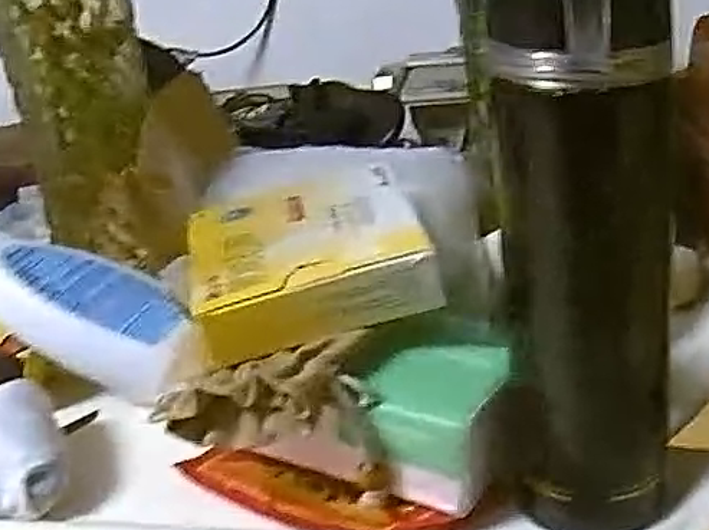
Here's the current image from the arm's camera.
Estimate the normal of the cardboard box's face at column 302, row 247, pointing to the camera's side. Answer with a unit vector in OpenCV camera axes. (-0.23, -0.86, -0.46)
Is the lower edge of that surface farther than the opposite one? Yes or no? No.
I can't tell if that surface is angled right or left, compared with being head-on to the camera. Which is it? Left.
